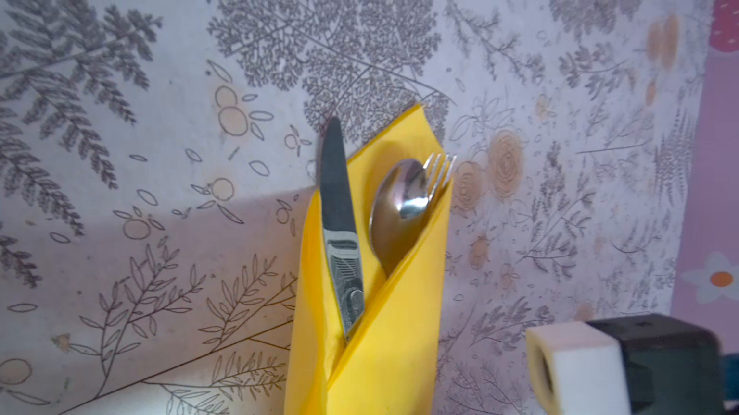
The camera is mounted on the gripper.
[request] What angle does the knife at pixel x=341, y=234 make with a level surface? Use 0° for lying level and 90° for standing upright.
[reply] 6 degrees.
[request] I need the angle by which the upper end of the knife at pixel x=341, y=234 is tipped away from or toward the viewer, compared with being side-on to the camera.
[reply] 2 degrees away.
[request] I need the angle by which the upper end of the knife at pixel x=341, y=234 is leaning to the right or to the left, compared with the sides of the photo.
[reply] 8 degrees left.
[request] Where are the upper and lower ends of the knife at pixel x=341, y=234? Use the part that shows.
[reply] x=325, y=119 and x=355, y=338
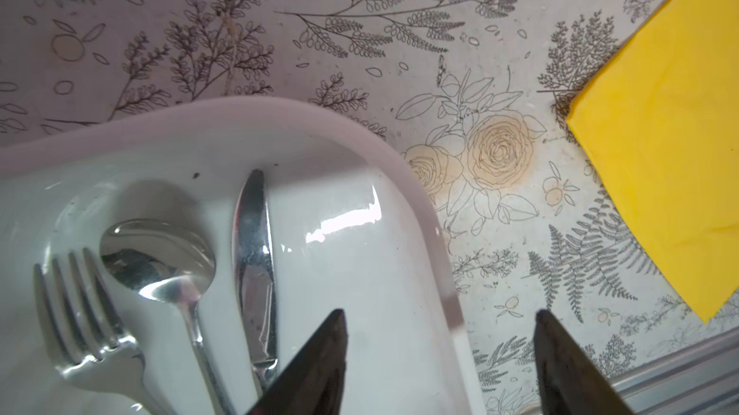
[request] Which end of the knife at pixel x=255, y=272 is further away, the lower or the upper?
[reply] Lower.
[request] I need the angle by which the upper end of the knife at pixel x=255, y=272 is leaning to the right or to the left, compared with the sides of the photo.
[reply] 5 degrees left.
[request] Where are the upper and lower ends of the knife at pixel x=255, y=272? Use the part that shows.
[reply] x=247, y=170 and x=264, y=389
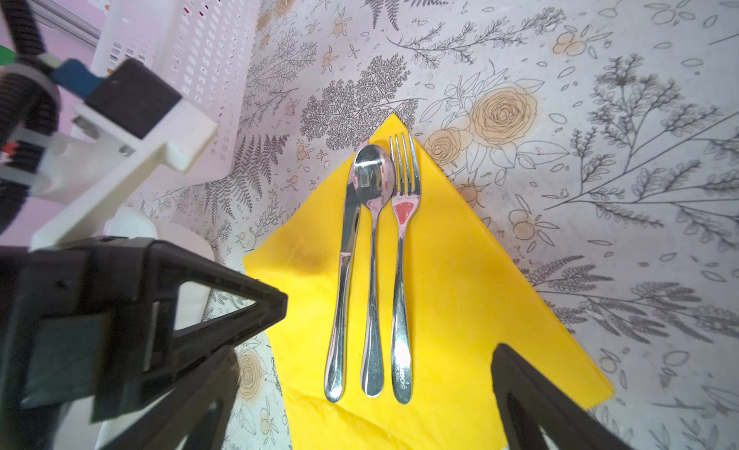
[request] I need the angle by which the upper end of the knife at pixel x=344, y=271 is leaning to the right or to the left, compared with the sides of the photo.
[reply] 6 degrees right.
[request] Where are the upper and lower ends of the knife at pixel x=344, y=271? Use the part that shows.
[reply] x=355, y=162 and x=331, y=402
